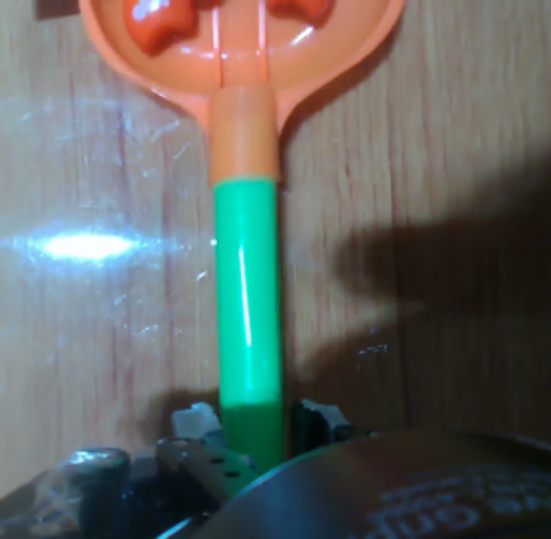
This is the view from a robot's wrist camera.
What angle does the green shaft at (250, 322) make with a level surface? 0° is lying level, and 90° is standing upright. 10 deg
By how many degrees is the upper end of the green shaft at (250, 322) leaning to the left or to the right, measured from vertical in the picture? 1 deg left
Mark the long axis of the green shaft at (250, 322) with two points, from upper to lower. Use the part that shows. (247, 178) and (254, 472)
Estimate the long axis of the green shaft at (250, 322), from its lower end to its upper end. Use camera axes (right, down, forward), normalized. [-0.03, -0.99, 0.14]
